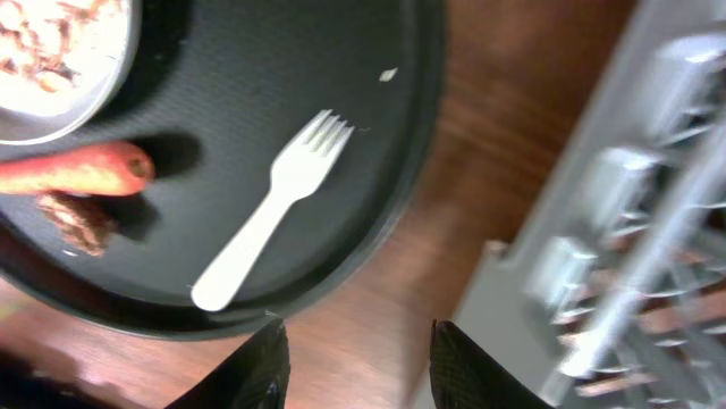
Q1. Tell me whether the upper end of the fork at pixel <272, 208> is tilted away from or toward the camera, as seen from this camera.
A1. toward the camera

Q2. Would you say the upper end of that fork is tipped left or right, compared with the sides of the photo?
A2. right

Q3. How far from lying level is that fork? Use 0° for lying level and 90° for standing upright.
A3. 2°

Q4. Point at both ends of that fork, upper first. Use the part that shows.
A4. <338, 116> and <201, 309>

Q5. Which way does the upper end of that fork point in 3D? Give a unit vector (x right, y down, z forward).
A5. (0.60, -0.73, -0.34)

